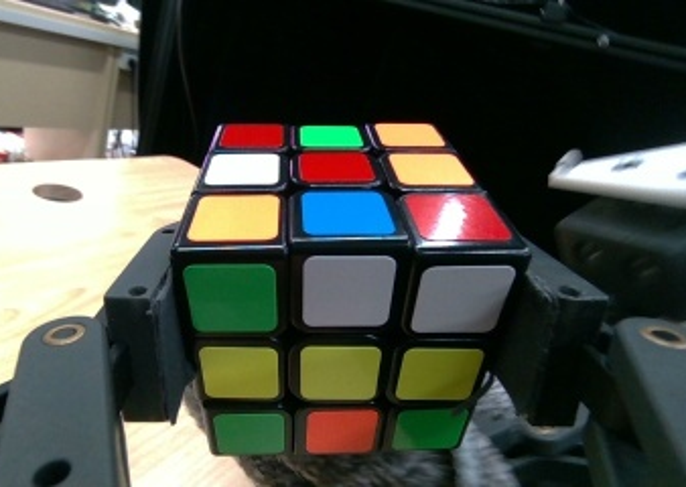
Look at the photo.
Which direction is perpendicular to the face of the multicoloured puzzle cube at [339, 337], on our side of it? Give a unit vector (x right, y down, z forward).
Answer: x=0.11, y=0.48, z=-0.87
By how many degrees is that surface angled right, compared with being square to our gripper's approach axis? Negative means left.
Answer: 0
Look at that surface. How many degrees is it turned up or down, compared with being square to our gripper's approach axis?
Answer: Down by 11 degrees
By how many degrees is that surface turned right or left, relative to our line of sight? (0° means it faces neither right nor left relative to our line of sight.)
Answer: Right by 7 degrees
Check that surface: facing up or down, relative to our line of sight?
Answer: Down
